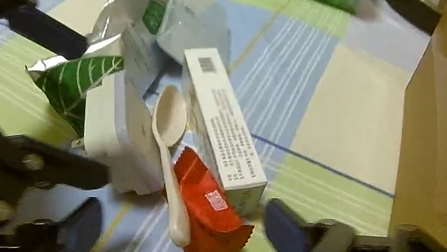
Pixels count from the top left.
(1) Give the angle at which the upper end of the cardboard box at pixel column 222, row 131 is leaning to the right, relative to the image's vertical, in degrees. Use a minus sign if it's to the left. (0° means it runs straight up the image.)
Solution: -19
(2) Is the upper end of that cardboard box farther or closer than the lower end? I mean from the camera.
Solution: farther
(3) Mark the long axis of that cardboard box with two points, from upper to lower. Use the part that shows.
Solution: column 193, row 47 and column 250, row 216
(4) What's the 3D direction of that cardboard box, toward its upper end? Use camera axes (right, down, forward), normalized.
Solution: x=-0.26, y=-0.75, z=0.60
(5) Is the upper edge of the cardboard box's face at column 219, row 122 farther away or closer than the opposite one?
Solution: farther away
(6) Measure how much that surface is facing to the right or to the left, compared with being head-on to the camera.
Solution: right by 9 degrees
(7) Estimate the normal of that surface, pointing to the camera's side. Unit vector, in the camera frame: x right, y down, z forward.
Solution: x=0.13, y=-0.66, z=-0.74
